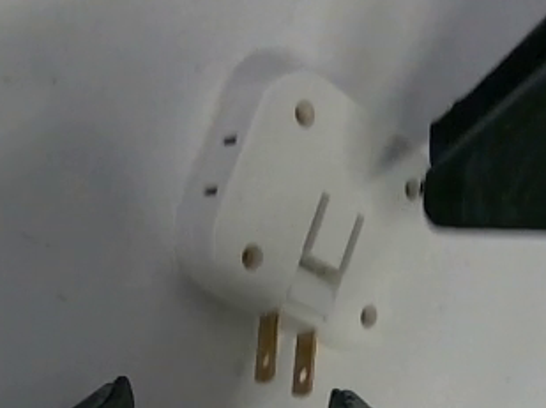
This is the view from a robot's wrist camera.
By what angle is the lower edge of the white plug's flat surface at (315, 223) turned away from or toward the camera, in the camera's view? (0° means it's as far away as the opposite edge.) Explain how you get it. Normal (right, down, forward): (0.59, -0.02, -0.81)
Result: 0°
